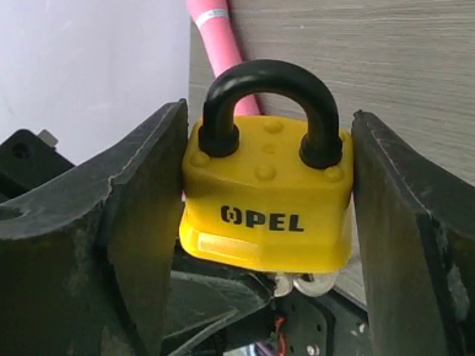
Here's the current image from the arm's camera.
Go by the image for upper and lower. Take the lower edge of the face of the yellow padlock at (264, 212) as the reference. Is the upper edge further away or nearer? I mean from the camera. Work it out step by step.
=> Normal (right, down, forward): (-0.12, 0.53, -0.84)
Result: nearer
